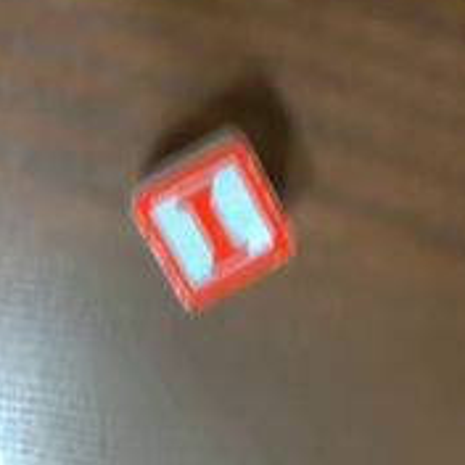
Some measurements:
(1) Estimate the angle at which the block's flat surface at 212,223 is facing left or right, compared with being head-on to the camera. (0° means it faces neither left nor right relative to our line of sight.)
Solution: 2 degrees right.
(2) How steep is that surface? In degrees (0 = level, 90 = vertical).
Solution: 2 degrees.
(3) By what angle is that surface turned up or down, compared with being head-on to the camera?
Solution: 10 degrees down.
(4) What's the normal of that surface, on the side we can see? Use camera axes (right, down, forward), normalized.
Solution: [0.06, 0.18, -0.98]
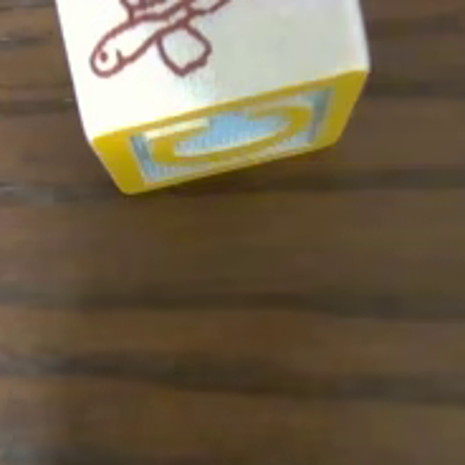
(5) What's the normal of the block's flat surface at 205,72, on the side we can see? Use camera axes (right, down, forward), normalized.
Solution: [-0.01, -0.12, -0.99]
